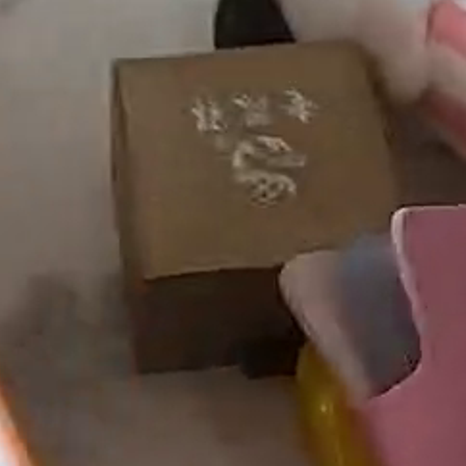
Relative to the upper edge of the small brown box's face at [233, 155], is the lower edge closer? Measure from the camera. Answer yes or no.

yes

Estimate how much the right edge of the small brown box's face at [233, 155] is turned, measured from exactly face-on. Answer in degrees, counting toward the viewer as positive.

-6

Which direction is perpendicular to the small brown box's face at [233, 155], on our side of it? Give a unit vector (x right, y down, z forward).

[0.08, -0.52, -0.85]

